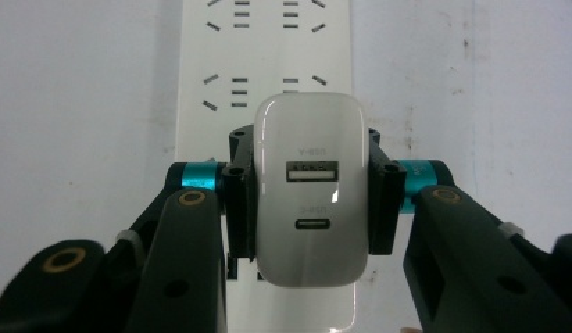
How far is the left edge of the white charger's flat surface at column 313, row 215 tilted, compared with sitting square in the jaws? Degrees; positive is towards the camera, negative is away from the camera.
-1
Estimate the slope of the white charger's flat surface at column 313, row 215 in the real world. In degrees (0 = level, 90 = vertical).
11°
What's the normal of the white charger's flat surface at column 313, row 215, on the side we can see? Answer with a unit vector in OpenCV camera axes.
(0.01, 0.05, -1.00)
